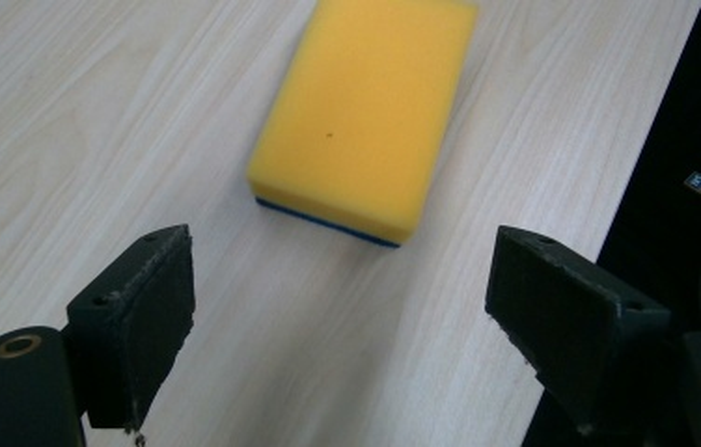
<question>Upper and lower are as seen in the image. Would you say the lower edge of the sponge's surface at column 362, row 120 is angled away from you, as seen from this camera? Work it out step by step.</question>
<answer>Normal (right, down, forward): [0.07, -0.24, -0.97]
Result: no</answer>
